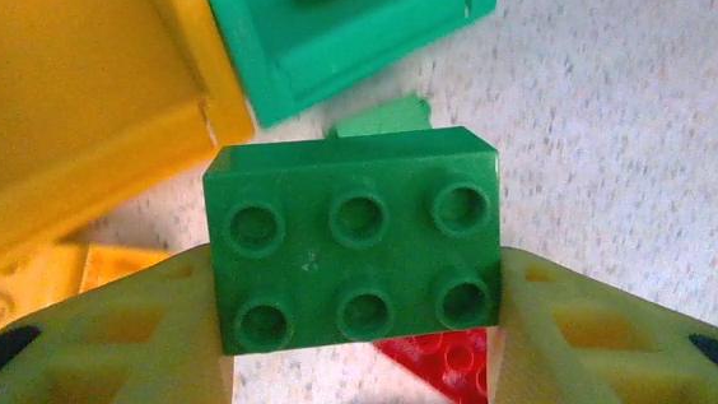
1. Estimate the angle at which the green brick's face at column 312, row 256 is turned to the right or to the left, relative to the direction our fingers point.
To the right by 6 degrees
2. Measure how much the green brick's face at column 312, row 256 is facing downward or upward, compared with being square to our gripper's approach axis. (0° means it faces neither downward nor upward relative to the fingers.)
Upward by 22 degrees
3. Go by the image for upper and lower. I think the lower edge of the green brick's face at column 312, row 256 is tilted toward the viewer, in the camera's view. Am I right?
Nope
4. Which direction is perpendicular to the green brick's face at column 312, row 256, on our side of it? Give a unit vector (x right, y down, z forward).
[0.08, 0.29, -0.95]
